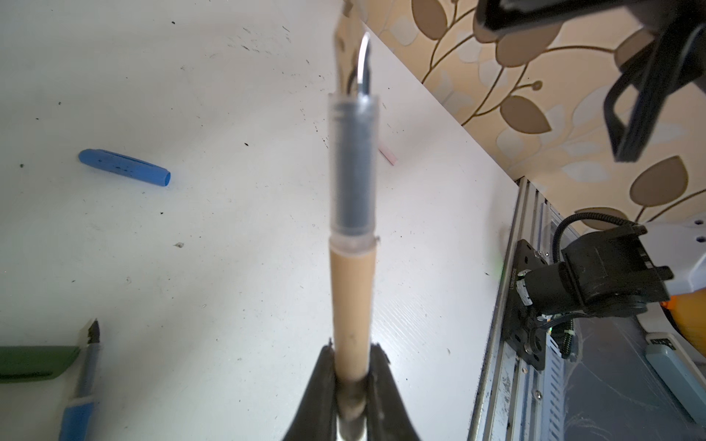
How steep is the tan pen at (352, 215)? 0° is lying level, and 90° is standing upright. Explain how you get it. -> Ends: upper (351, 3); lower (352, 422)
Axis, lower to upper (right, down, forward): (0.00, -0.92, -0.38)
Up: (0.44, -0.44, -0.78)
Result: 45 degrees
